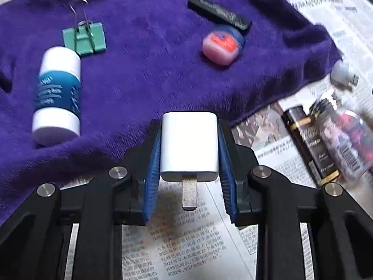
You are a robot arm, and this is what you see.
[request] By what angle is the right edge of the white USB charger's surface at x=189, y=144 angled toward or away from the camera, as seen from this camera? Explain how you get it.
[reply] Normal (right, down, forward): x=-0.02, y=-0.31, z=-0.95
Result: 1° toward
